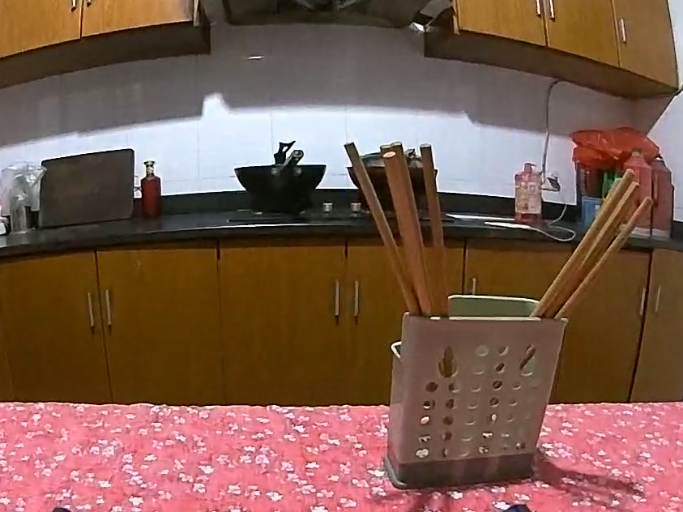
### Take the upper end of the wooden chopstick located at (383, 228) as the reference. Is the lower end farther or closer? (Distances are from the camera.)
farther

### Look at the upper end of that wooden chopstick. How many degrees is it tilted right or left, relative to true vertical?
left by 22 deg

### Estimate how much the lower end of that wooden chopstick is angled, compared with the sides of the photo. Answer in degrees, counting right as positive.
21

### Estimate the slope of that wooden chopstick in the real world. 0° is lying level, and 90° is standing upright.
66 deg

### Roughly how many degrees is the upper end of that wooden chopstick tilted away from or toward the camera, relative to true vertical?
toward the camera by 11 deg

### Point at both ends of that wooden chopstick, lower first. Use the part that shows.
(415, 315) and (348, 143)

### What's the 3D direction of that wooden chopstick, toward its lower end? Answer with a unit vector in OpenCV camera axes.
[0.37, 0.90, 0.24]

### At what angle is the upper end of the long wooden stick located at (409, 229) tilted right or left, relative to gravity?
left by 13 deg

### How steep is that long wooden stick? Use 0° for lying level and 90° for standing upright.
63 deg

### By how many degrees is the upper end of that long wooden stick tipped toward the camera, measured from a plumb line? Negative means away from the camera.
25

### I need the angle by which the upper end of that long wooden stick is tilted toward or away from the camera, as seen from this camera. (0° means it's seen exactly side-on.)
toward the camera by 28 deg

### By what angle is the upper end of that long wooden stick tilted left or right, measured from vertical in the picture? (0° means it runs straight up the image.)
left by 11 deg

